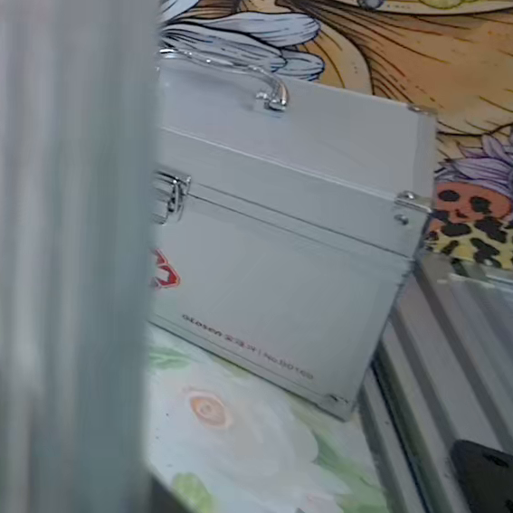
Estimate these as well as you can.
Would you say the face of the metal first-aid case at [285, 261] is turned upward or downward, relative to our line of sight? Down.
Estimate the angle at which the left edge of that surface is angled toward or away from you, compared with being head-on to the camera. Away by 7 degrees.
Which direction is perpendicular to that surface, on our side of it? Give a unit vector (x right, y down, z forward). [-0.13, 0.50, -0.86]
